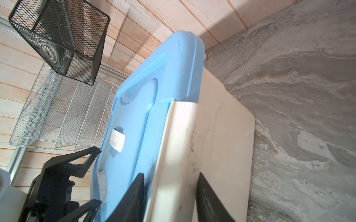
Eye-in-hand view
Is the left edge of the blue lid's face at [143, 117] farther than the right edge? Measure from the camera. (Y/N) Y
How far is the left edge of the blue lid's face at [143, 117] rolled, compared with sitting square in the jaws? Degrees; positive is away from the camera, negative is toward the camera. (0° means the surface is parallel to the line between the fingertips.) 55
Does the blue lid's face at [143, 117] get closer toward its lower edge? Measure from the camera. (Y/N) Y
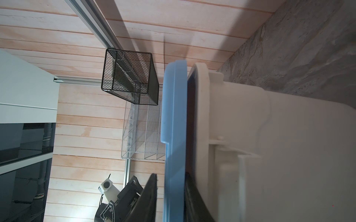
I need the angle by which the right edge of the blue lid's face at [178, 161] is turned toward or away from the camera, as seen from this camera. away from the camera by 6 deg
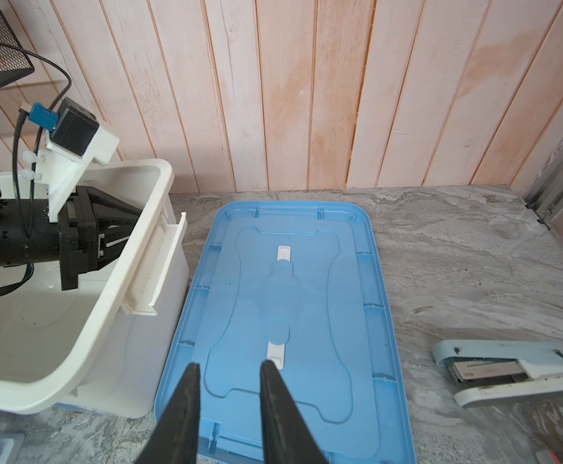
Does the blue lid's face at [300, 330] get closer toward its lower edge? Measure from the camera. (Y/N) Y
